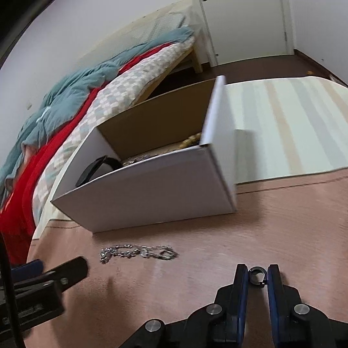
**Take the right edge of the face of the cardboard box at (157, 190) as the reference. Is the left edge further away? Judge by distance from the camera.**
yes

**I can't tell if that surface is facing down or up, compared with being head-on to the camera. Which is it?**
down

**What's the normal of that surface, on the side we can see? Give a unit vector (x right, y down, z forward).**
[-0.17, 0.73, -0.66]

